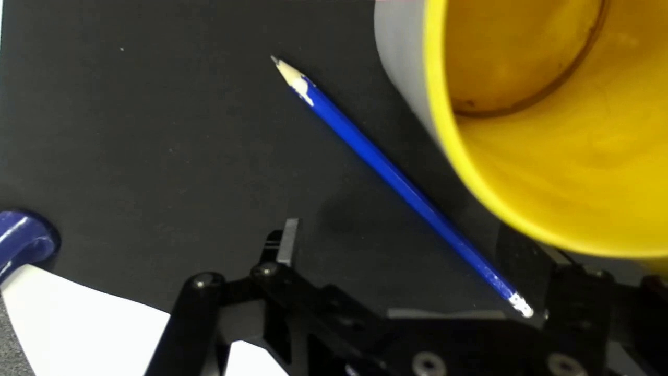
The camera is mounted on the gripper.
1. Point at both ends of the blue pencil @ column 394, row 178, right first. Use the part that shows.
column 532, row 315 and column 272, row 56
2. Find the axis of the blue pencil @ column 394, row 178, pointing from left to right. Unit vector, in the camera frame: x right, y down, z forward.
x=0.70, y=0.65, z=0.30
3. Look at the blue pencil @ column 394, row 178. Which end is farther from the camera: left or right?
The right end.
